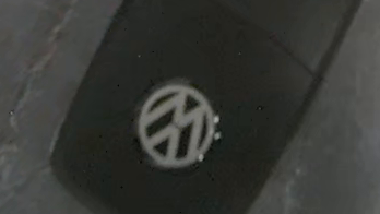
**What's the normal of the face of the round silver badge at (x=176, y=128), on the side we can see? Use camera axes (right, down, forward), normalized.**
(-0.01, 0.23, -0.97)

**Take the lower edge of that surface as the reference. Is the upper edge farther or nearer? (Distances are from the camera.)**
nearer

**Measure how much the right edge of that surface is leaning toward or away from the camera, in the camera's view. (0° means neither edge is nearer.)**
toward by 2°

